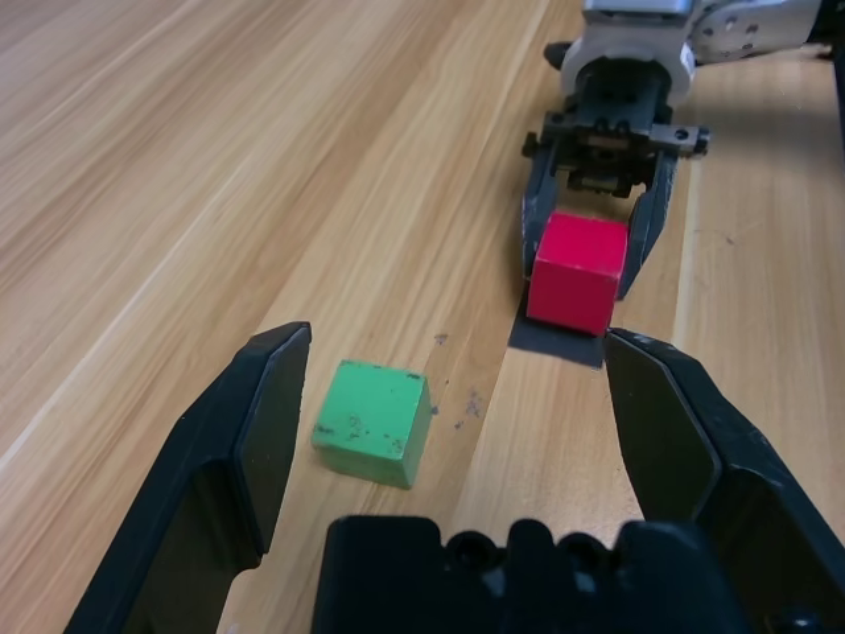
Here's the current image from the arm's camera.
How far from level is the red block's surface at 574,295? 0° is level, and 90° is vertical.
78°

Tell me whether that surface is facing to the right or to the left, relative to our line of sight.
To the left

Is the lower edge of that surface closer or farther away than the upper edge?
Farther away

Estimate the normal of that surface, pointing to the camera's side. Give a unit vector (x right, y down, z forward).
[-0.39, 0.63, -0.68]

